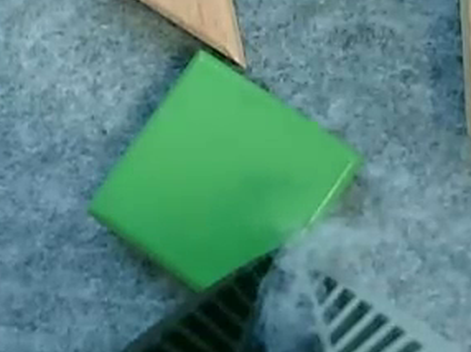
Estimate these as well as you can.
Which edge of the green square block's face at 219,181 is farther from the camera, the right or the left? left
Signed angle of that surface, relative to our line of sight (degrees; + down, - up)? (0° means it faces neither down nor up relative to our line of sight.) -4
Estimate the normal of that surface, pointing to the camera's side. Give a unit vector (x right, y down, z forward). (-0.17, -0.08, -0.98)
